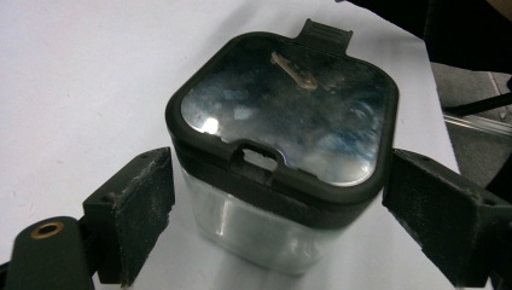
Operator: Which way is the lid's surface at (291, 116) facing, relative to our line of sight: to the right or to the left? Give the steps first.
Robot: Normal (right, down, forward): [0.08, -0.62, -0.78]
Result: right
